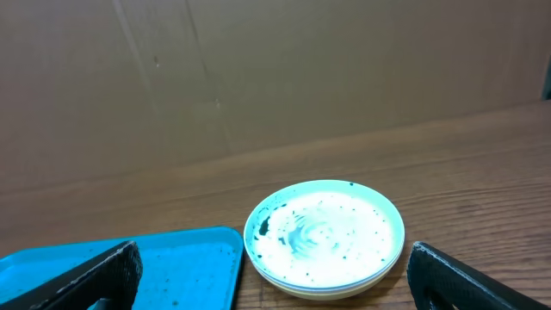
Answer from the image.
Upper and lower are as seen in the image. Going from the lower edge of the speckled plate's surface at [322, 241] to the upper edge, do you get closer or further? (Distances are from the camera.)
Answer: Further.
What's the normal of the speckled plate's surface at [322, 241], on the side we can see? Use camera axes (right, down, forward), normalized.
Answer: (-0.16, -0.88, -0.44)
